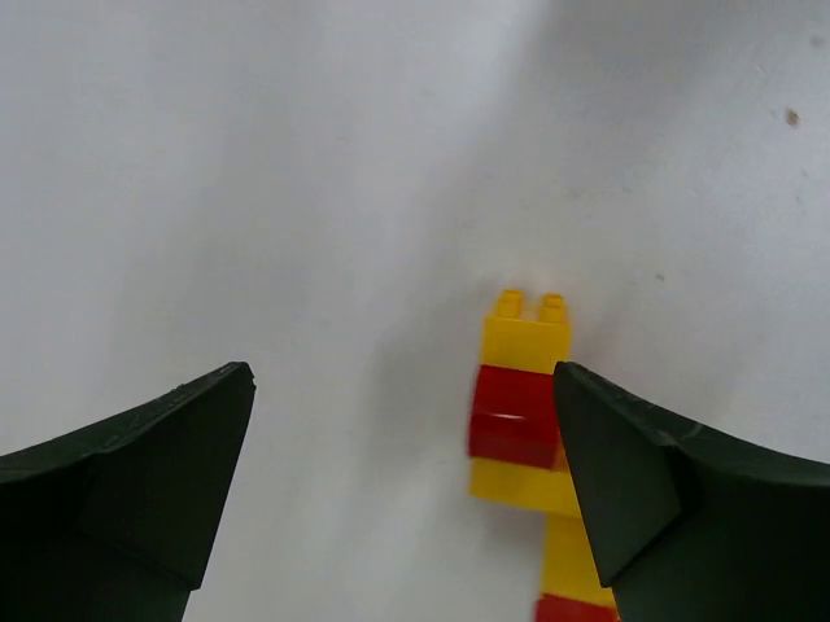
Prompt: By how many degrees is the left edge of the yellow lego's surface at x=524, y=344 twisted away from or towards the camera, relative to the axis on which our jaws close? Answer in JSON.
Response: {"direction": "away", "degrees": 13}

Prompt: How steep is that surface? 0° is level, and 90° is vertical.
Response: 12°

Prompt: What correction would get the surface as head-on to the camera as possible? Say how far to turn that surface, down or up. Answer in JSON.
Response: {"turn": "up", "degrees": 7}

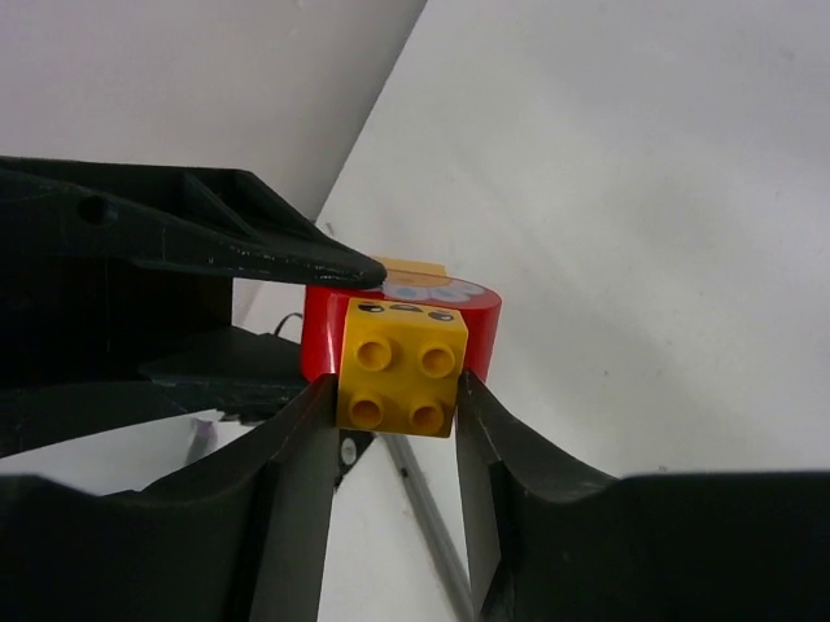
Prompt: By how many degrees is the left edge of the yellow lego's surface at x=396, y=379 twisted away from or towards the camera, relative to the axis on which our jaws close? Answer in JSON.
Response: {"direction": "towards", "degrees": 3}

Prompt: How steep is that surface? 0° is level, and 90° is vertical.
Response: 57°

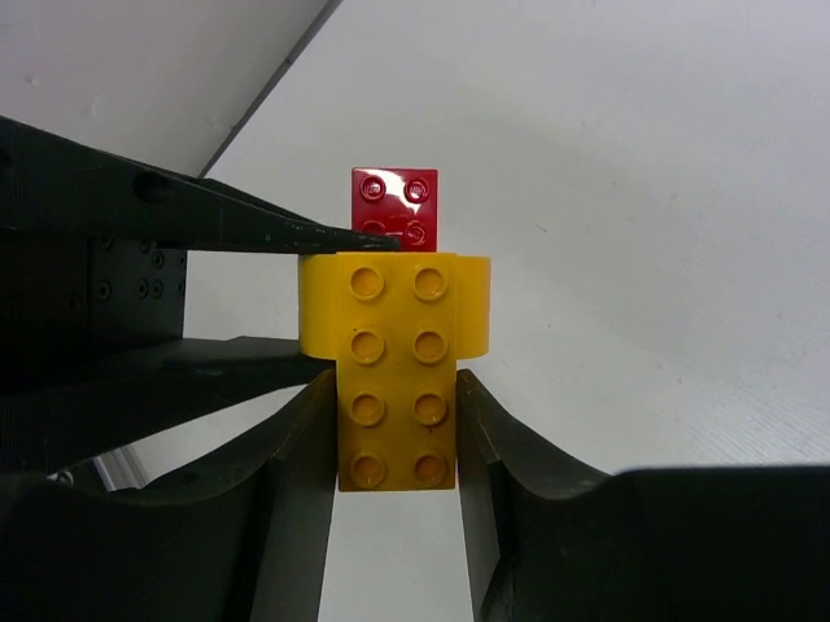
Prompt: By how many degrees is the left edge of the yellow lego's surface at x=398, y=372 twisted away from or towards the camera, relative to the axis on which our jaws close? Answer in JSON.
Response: {"direction": "towards", "degrees": 4}

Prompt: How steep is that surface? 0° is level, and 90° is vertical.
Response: 36°

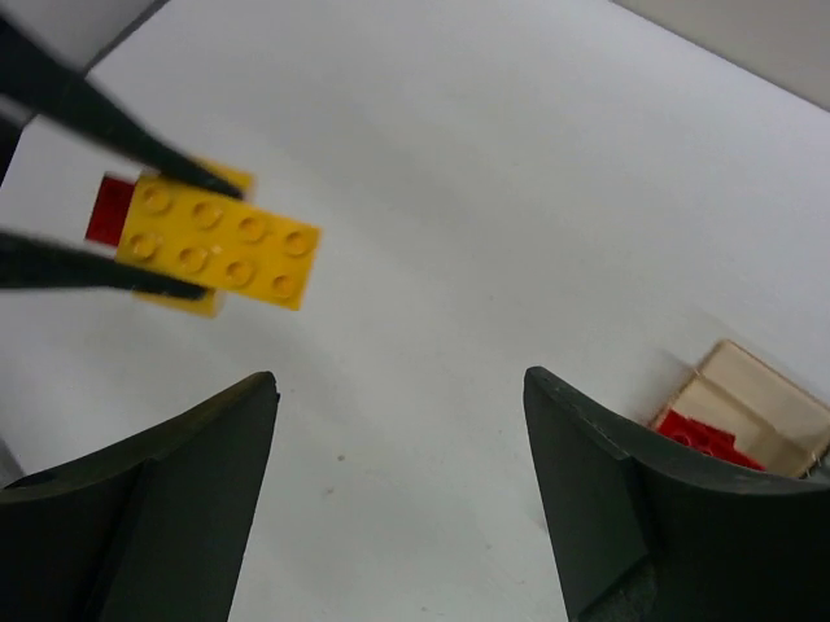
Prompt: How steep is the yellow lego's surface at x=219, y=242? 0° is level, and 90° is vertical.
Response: 29°

